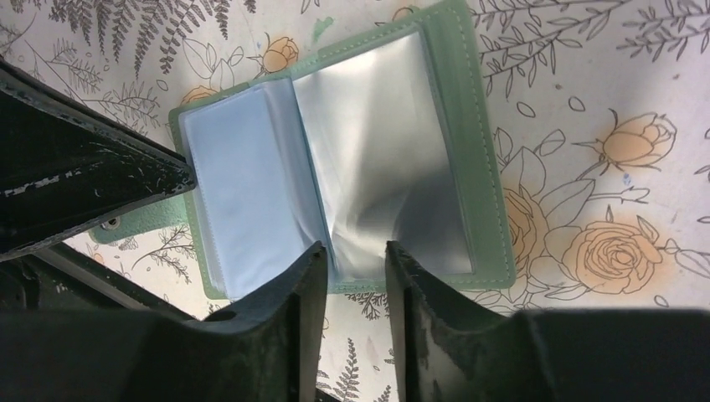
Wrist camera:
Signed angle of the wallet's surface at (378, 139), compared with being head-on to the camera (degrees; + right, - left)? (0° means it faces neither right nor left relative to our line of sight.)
-14

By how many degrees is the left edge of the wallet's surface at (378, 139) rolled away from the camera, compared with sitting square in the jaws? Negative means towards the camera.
17

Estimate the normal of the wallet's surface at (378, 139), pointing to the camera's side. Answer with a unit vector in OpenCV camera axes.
x=-0.30, y=0.13, z=-0.94

